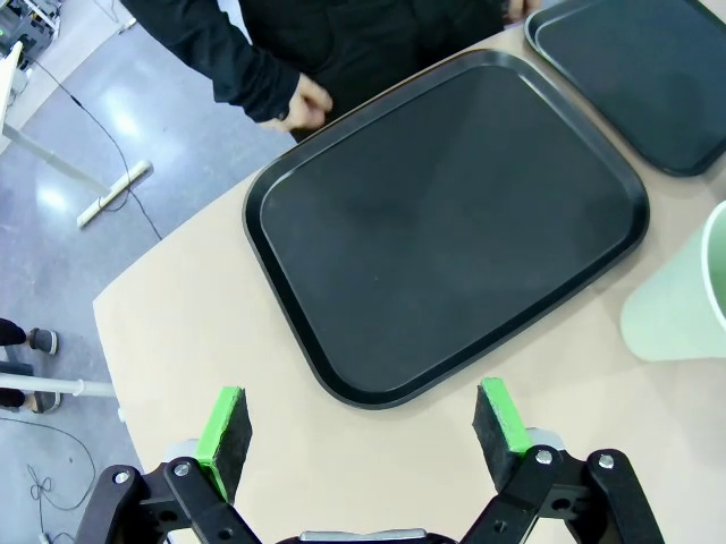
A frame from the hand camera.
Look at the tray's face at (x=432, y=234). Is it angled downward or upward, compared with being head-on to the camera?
Up.
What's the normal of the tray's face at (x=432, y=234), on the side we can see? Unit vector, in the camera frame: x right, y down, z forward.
[-0.22, -0.28, -0.94]
